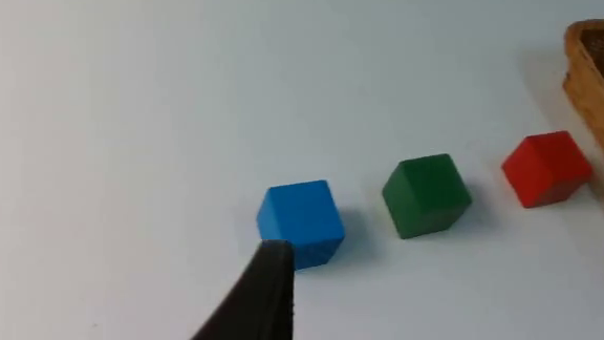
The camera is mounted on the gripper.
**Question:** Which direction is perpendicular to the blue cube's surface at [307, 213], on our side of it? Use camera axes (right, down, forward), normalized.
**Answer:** [0.19, -0.55, -0.81]

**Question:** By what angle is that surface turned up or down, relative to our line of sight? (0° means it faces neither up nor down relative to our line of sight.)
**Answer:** up by 30°

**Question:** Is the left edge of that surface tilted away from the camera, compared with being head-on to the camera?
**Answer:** no

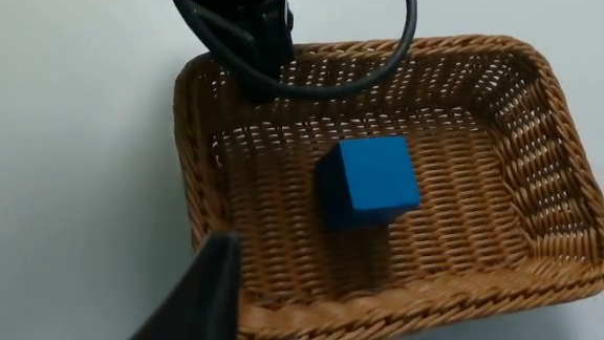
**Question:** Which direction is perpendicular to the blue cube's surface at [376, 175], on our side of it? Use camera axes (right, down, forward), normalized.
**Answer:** [0.30, -0.30, -0.90]

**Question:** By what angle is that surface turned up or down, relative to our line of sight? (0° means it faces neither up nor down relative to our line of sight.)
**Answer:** up by 19°

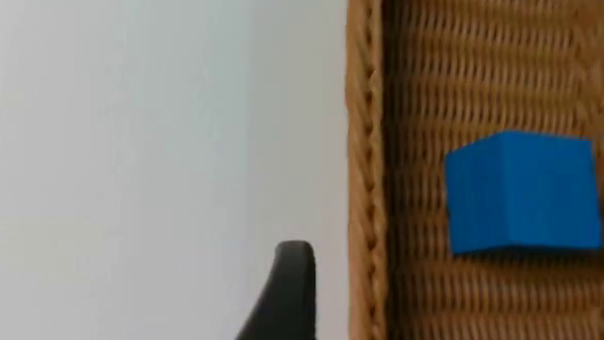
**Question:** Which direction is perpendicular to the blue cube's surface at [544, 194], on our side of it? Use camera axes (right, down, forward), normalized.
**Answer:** [0.31, -0.15, -0.94]

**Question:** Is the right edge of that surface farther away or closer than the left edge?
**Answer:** farther away

